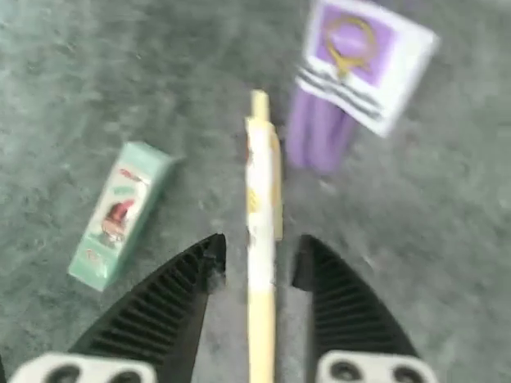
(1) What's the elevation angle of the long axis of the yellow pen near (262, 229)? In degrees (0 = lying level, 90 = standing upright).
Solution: 1°
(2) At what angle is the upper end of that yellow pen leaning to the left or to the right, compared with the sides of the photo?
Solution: 0°
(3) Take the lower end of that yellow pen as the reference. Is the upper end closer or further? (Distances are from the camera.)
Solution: closer
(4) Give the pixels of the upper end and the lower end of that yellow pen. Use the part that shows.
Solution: (262, 90) and (261, 382)
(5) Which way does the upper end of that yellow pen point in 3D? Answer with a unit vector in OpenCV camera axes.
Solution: x=0.00, y=-0.99, z=-0.12
